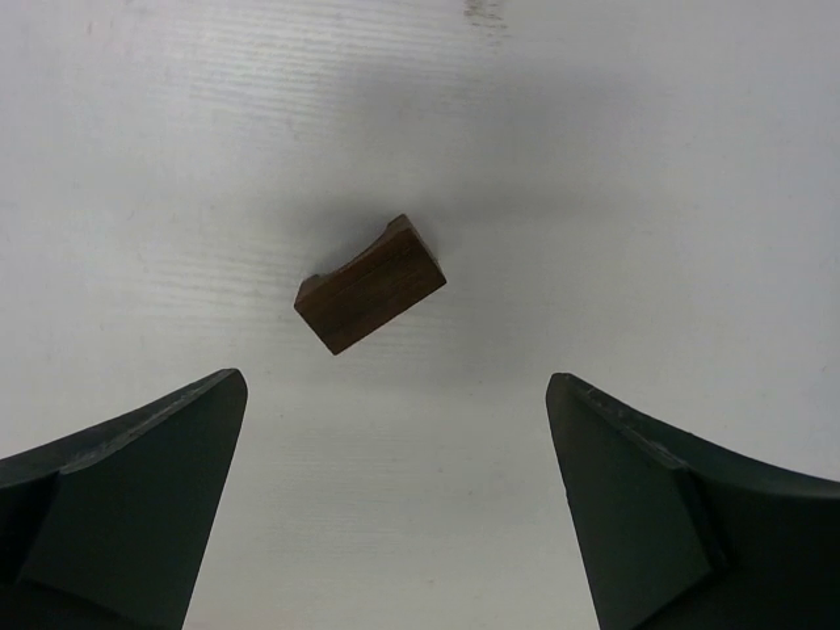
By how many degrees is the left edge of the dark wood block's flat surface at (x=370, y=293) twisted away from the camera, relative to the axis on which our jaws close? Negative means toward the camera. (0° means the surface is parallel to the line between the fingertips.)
-5

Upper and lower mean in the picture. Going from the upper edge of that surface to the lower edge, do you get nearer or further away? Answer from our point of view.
further away

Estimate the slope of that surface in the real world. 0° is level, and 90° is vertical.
1 degree

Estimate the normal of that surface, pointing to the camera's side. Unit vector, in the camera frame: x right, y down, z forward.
(0.09, 0.37, -0.92)

